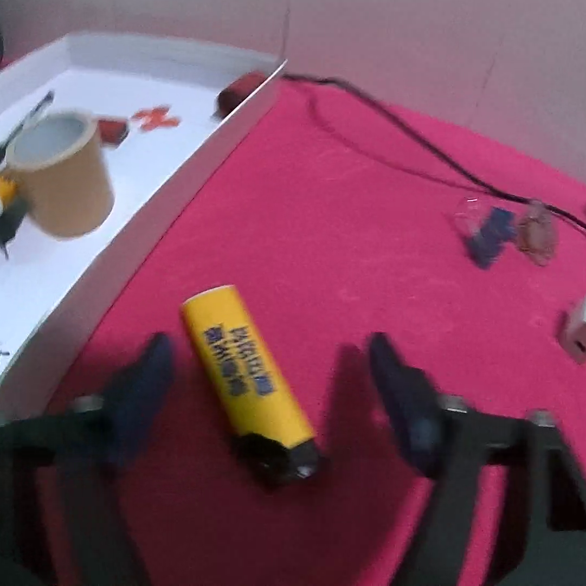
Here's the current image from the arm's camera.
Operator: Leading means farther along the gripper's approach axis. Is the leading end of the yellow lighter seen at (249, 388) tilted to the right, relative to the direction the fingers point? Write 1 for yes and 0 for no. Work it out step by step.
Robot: Ends: upper (206, 290); lower (298, 482)
Axis, lower to upper (right, down, forward): (-0.46, -0.81, 0.36)
Fingers: (-0.07, -0.38, 0.92)
Result: 0
